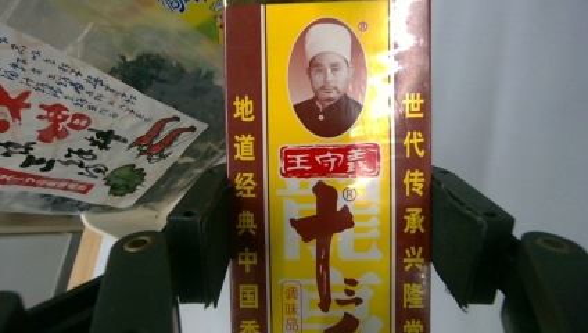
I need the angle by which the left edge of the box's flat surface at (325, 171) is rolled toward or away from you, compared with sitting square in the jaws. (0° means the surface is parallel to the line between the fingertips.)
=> 3° away
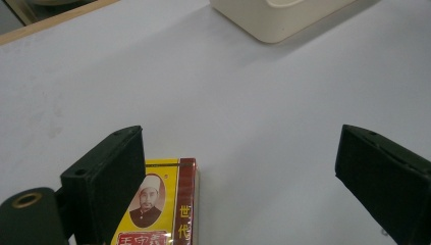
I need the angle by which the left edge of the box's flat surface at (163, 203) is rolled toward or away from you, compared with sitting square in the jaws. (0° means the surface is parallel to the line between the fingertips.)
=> 2° away
